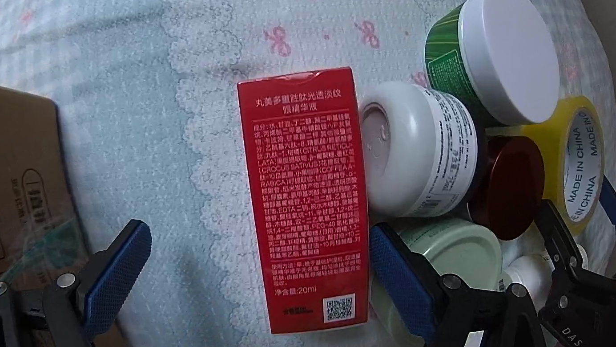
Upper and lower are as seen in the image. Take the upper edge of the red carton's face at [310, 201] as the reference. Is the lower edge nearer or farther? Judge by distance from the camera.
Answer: Farther
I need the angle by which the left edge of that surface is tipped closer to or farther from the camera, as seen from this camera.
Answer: Closer by 5 degrees
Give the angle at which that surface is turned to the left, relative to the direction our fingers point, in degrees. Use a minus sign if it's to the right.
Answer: 6
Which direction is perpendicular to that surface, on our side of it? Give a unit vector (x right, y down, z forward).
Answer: [0.08, 0.13, -0.99]
